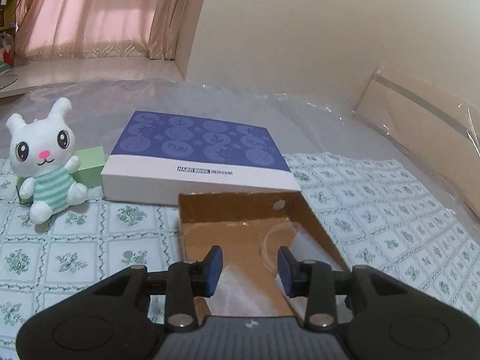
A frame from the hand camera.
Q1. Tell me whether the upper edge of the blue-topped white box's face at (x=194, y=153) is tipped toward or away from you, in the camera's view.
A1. Away from me.

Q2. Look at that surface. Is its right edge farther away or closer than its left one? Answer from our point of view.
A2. Farther away.

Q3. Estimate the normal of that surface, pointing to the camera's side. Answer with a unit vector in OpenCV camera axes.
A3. x=0.23, y=-0.79, z=-0.57

